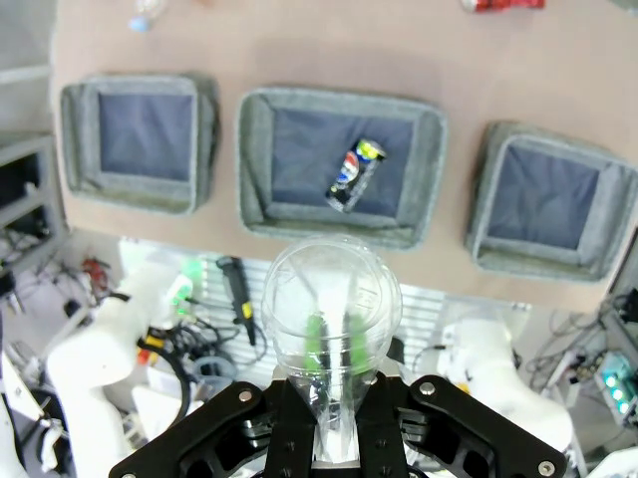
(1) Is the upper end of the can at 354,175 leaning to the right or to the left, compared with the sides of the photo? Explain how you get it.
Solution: Ends: upper 374,141; lower 335,208
Result: To the right.
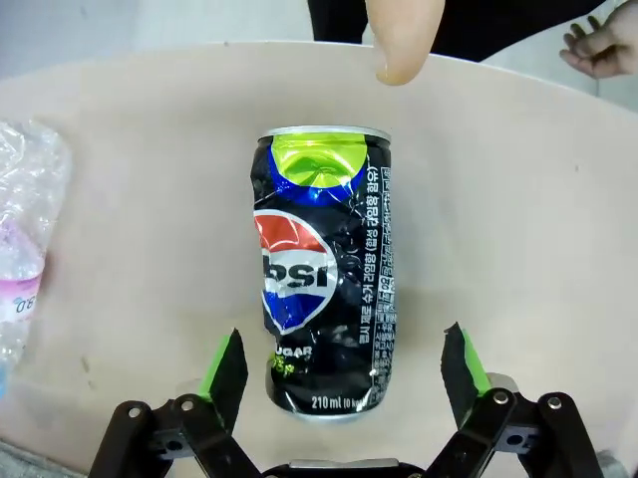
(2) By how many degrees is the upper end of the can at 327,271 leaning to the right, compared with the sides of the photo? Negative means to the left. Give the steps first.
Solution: Ends: upper 320,124; lower 335,417
Result: -3
